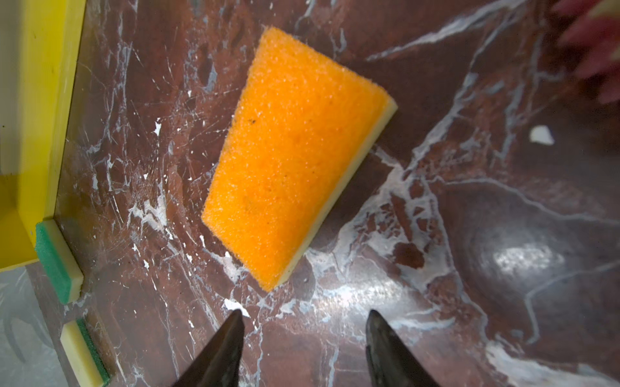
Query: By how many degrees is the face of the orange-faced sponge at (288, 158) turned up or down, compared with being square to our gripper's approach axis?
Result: 16° up
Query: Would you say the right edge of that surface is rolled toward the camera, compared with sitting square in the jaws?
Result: yes
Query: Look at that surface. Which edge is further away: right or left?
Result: left
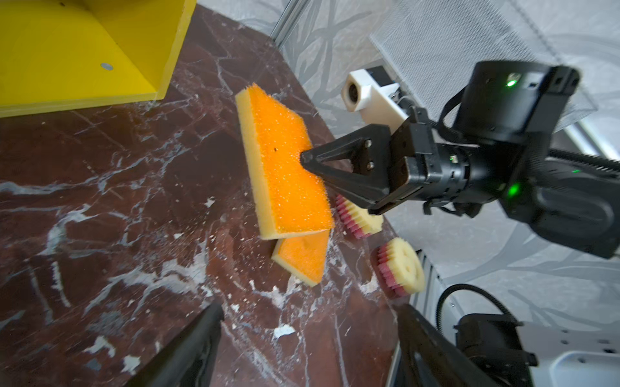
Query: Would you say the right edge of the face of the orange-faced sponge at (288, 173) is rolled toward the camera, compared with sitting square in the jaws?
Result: no
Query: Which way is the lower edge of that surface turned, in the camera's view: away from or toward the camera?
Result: toward
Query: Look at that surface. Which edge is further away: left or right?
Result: right
